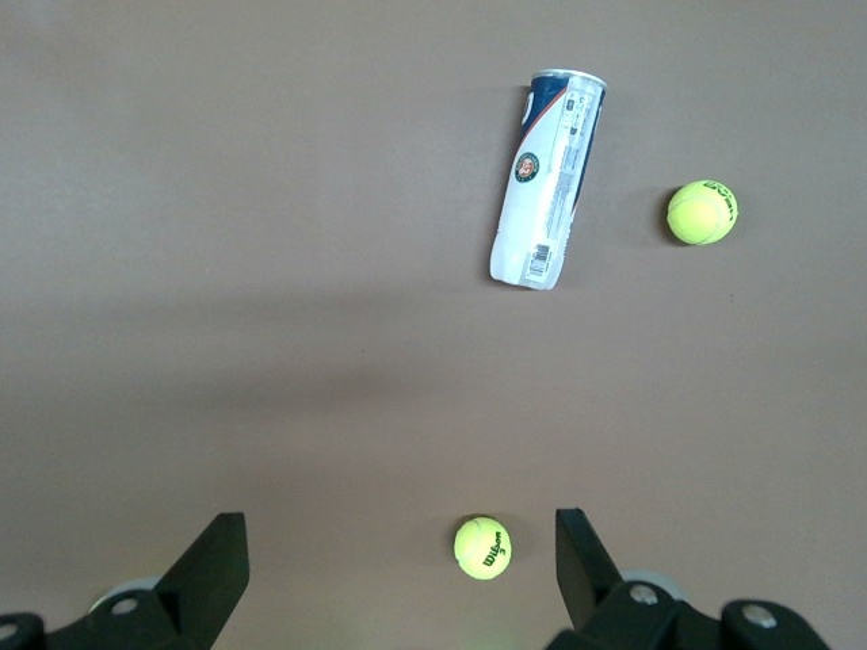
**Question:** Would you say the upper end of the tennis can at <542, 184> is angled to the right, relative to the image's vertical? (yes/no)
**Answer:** yes

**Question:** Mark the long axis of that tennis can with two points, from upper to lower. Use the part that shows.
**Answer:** <570, 69> and <518, 287>

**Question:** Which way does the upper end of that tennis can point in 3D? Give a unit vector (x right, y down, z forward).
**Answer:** x=0.20, y=-0.96, z=-0.22

